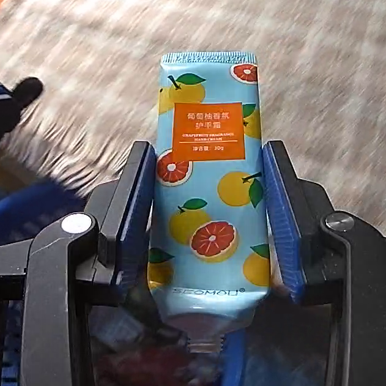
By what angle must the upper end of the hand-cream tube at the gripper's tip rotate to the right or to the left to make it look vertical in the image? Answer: Turn it 1 degree left.
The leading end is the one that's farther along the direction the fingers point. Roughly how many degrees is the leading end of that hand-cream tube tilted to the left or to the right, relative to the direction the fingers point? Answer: 1 degree right.
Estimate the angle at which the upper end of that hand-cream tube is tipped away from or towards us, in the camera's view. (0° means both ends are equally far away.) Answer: 20 degrees away.
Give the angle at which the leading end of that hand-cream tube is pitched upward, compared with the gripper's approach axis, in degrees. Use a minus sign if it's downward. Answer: 36
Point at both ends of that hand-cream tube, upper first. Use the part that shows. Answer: (209, 50) and (205, 348)
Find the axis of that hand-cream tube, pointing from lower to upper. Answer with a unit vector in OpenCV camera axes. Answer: [0.03, -0.95, 0.31]
